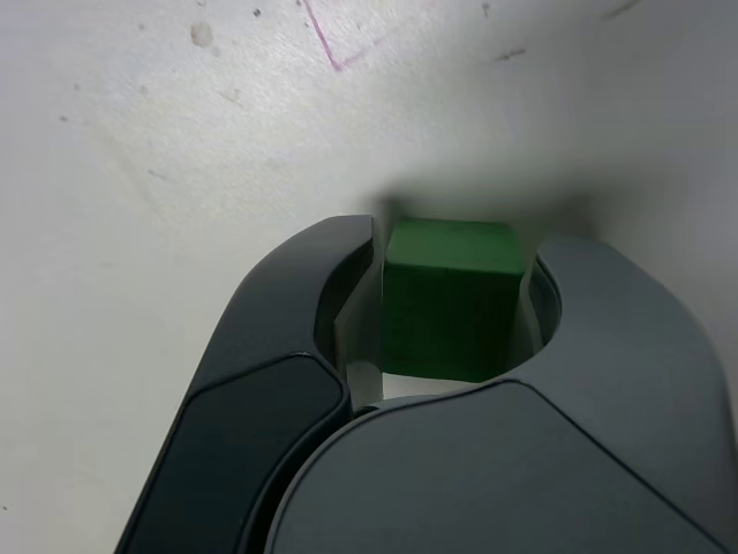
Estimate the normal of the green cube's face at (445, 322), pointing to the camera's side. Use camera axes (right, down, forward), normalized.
(-0.14, 0.34, -0.93)
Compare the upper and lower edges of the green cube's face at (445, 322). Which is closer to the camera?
The upper edge
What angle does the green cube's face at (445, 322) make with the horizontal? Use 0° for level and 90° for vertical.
6 degrees
